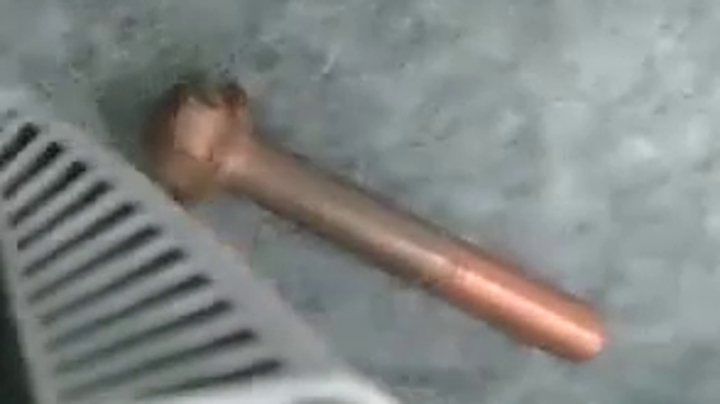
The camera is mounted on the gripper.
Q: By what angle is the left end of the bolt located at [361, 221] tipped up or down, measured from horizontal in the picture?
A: 27 degrees up
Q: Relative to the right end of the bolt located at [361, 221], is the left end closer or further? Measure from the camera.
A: Closer
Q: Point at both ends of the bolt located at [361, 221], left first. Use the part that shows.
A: [156, 114] and [603, 346]
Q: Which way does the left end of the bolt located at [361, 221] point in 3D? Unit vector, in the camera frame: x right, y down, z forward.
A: (-0.83, -0.42, -0.38)
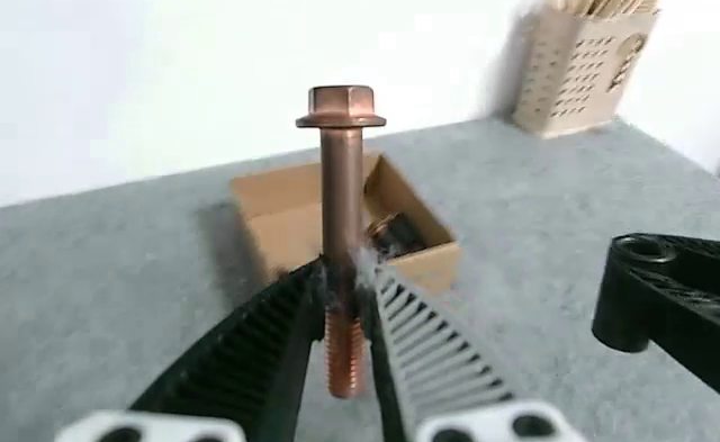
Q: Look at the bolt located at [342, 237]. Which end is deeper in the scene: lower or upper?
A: The lower end
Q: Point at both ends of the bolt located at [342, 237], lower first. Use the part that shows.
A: [343, 397] and [340, 86]
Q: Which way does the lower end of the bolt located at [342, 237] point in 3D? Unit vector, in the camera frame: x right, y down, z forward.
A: (0.01, 0.99, 0.17)
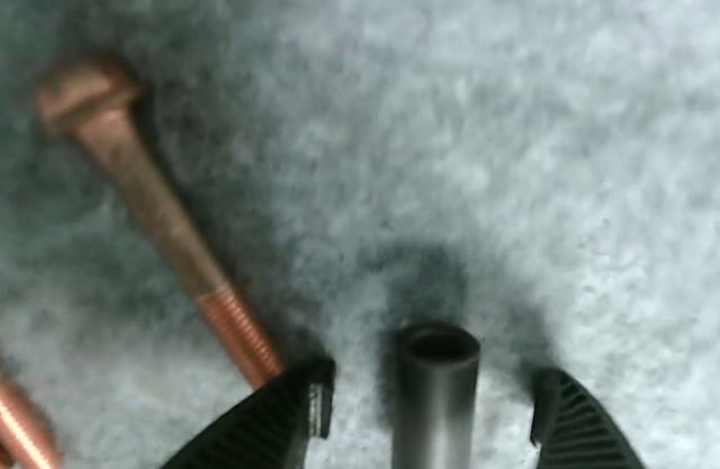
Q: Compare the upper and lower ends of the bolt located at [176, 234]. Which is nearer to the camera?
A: The upper end
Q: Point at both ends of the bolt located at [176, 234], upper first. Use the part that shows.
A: [65, 62] and [270, 379]
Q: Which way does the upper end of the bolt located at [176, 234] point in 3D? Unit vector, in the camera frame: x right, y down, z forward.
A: (-0.41, -0.86, -0.31)
